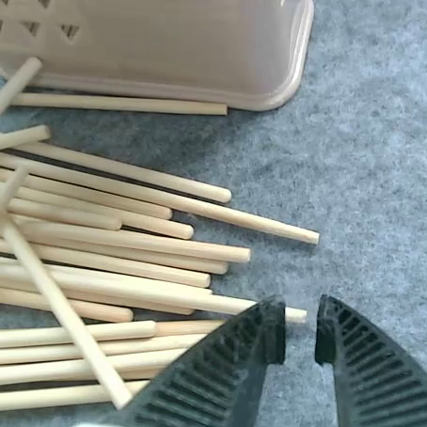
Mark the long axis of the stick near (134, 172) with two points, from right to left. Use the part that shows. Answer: (231, 197) and (18, 143)
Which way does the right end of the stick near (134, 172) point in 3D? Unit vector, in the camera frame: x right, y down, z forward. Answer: x=0.91, y=0.24, z=-0.34
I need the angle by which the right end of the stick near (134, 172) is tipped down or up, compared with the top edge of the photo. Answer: down by 14°
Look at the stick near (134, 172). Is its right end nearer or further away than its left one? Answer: nearer
